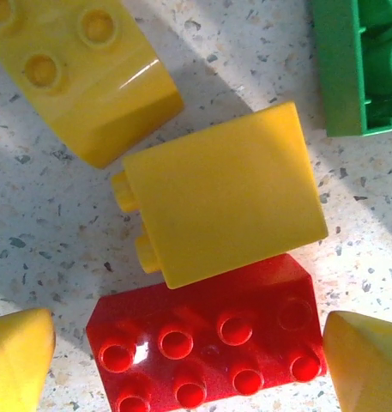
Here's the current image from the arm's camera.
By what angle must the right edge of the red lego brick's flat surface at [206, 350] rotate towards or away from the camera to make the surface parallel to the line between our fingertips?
turn it 3 degrees towards the camera

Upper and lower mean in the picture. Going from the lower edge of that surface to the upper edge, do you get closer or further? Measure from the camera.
closer

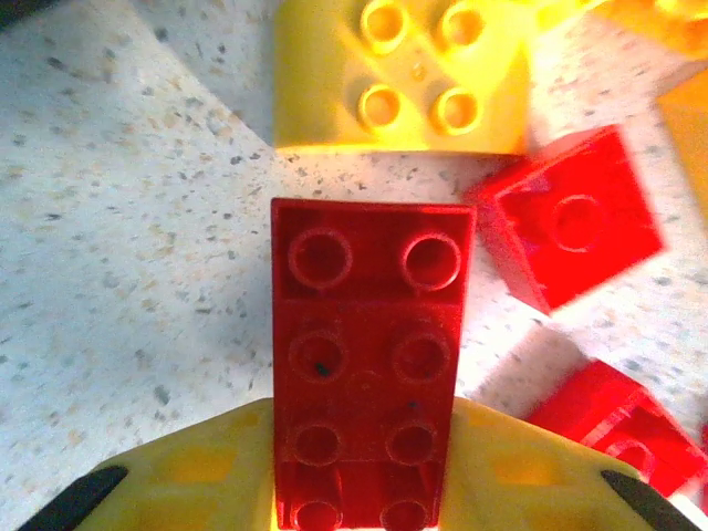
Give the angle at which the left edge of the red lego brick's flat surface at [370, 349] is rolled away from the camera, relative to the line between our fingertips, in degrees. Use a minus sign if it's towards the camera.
-5

